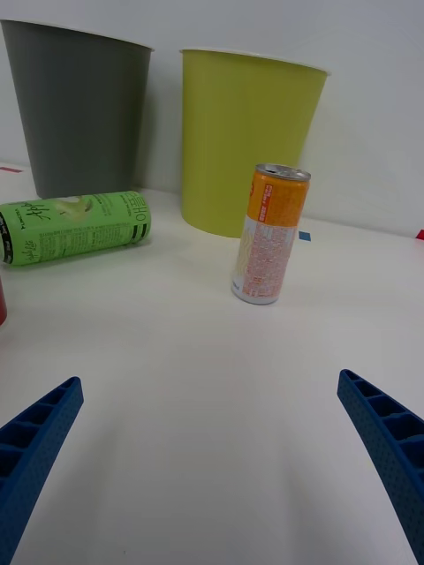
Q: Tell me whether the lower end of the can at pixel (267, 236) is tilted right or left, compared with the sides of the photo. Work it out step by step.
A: Ends: lower (252, 303); upper (284, 166)
Result: Left.
